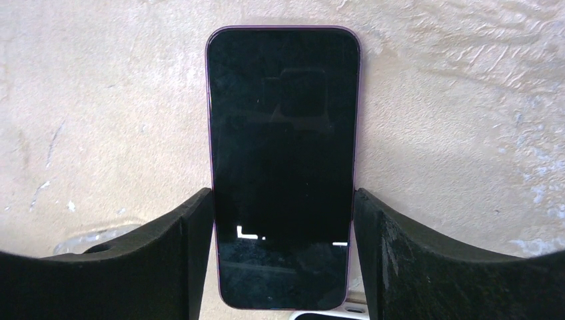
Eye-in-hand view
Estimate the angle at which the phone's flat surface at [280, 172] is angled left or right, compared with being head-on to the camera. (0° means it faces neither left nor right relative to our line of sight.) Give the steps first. Normal (right, down, forward): (-0.07, 0.20, -0.98)
Result: 4 degrees left
